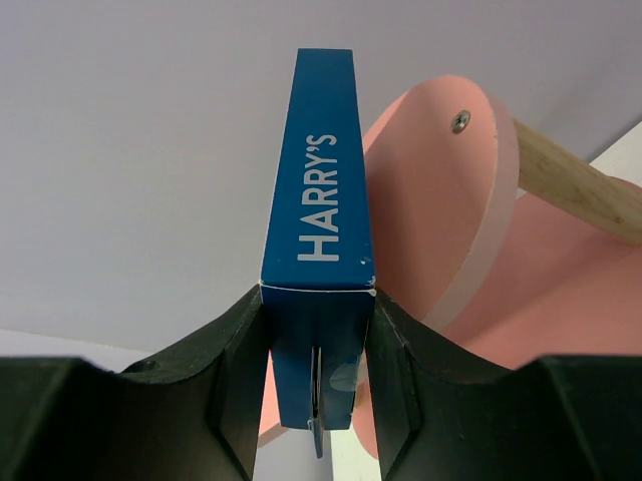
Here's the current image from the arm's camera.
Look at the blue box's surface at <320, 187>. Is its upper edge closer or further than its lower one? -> Further.
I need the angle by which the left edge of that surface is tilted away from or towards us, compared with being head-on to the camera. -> 1 degree towards us.
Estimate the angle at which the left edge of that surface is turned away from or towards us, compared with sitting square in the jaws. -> 0 degrees.
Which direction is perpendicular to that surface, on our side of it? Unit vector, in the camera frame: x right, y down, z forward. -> (0.02, -0.69, -0.72)
